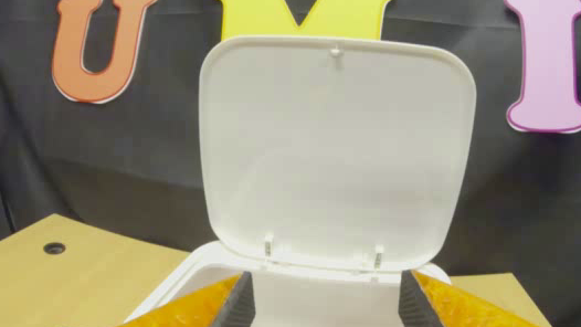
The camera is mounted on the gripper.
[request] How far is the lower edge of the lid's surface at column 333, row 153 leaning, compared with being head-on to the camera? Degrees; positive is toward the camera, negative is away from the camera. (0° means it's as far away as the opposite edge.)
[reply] -19
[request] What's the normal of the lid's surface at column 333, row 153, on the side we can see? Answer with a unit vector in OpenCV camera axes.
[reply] [-0.19, 0.36, -0.91]
